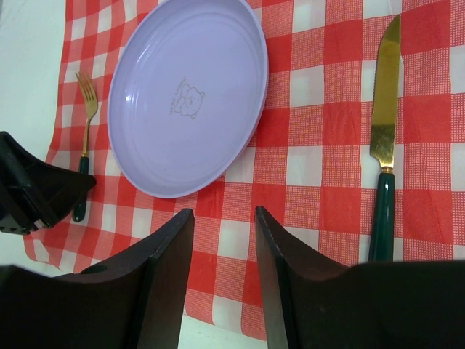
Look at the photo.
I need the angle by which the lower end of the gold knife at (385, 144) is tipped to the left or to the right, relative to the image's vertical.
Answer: left by 1°
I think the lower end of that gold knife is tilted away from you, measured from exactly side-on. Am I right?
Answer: no
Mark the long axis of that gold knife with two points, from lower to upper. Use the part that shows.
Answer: (382, 262) and (387, 17)
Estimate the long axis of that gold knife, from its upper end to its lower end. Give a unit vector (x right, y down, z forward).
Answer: x=-0.09, y=0.99, z=-0.13
